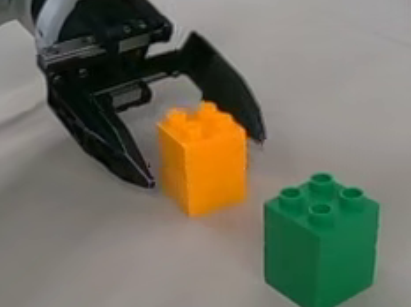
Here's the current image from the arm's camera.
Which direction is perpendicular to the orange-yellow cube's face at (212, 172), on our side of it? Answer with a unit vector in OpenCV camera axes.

x=0.43, y=0.42, z=-0.80

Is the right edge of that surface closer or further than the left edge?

Further.

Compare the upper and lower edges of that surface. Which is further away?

The lower edge.

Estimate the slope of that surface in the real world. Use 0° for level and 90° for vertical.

87 degrees.

